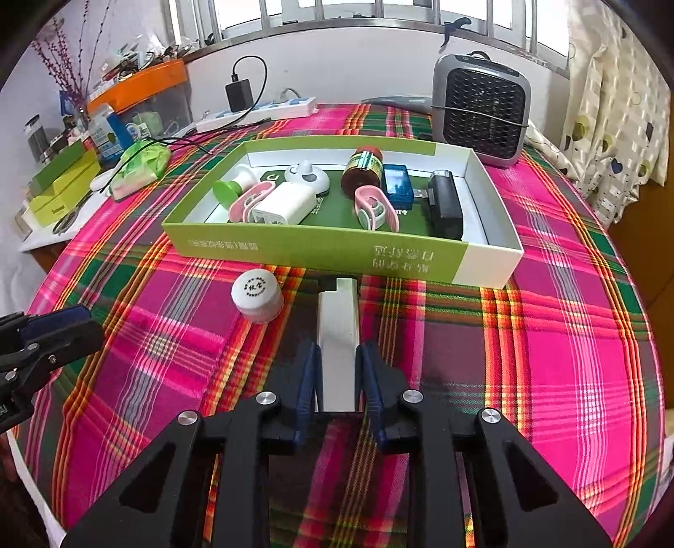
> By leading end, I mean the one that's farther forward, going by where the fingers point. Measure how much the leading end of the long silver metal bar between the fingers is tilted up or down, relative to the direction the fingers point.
up by 40 degrees
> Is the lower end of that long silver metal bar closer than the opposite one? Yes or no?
yes
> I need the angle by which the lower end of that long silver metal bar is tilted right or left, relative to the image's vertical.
right by 1 degree
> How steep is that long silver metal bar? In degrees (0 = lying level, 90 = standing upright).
3 degrees
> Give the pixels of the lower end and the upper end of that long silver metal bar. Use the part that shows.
<338, 412> and <337, 277>
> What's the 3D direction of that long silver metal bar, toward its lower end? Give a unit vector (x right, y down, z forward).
[0.01, 0.79, -0.61]
